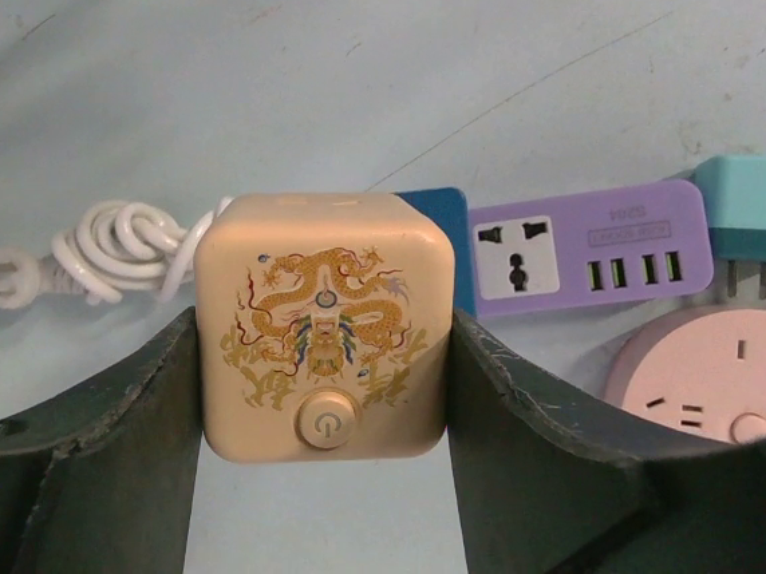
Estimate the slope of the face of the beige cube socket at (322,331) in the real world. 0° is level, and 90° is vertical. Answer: 21°
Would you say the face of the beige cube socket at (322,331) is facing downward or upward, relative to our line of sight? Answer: down
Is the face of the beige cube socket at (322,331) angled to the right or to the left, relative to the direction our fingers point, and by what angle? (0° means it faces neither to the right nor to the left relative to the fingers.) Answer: 5° right
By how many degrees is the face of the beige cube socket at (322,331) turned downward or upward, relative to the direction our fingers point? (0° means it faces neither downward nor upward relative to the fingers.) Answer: 39° up
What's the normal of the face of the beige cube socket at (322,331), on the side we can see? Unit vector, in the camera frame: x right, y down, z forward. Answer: x=0.14, y=0.26, z=-0.96
